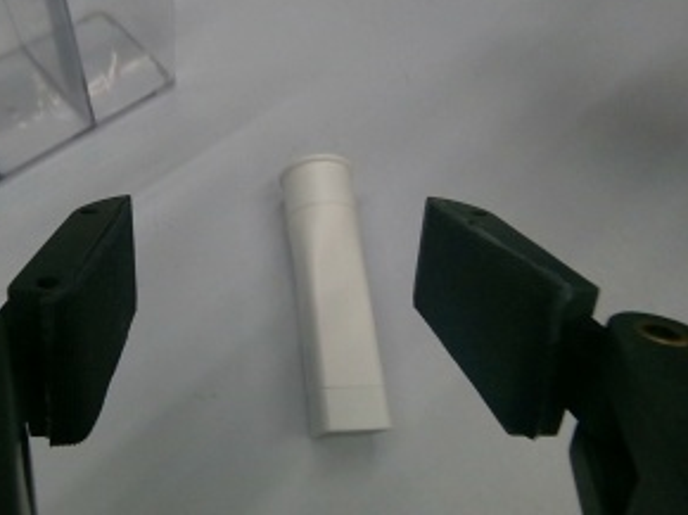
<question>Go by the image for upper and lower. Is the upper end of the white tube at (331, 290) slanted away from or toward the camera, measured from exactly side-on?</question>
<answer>Away from the camera</answer>
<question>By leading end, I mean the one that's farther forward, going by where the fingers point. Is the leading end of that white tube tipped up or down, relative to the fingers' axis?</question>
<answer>Up</answer>
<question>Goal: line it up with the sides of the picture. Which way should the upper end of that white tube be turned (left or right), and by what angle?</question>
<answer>Turn it right by 8 deg</answer>
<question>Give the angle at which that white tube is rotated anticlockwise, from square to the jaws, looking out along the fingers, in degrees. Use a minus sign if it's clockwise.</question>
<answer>5</answer>
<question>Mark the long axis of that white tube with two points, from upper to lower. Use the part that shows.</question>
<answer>(312, 156) and (350, 433)</answer>
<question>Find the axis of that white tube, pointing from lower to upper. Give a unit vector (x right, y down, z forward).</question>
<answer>[-0.13, -0.92, 0.36]</answer>
